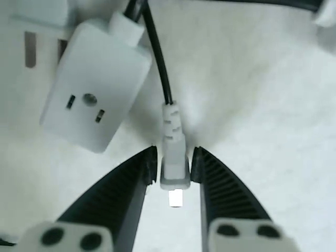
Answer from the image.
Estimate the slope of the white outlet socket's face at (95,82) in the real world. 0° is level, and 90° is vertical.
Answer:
0 degrees.
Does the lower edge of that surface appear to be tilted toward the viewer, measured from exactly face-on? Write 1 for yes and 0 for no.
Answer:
0
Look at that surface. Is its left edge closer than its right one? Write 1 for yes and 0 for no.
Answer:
0
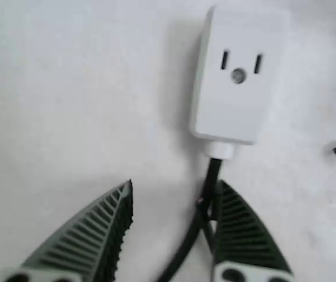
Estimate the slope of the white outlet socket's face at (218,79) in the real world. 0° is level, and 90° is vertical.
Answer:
5 degrees.
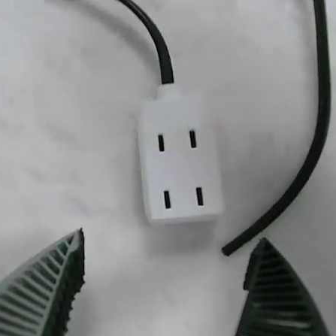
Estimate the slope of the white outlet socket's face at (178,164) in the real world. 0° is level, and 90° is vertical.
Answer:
2 degrees.
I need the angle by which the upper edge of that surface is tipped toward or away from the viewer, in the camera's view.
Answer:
Away from the viewer by 8 degrees.
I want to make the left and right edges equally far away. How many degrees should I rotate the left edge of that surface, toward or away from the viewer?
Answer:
Turn it away from the viewer by 1 degree.
